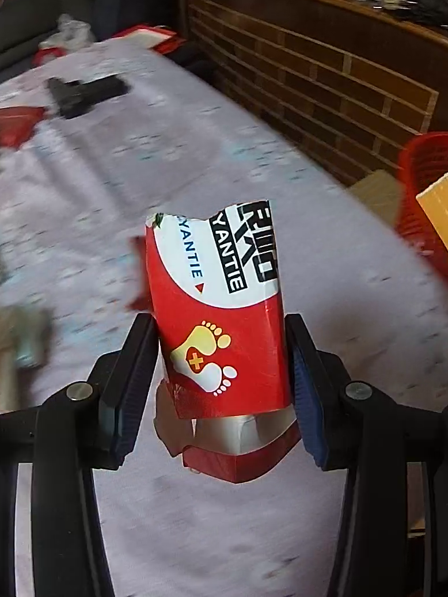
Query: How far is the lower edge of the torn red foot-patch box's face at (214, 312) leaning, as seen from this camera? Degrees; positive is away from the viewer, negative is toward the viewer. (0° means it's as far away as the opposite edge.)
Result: 7
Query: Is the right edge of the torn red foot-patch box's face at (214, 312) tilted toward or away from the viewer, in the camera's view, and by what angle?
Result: 21° toward the viewer.
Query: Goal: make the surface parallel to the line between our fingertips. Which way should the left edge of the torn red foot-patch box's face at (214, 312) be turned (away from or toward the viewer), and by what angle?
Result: Turn it 21° toward the viewer.
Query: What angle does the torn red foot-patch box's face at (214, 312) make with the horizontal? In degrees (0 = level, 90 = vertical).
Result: 36°.
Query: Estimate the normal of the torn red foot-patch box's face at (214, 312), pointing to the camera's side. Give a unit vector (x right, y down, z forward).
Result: (-0.33, 0.07, -0.94)
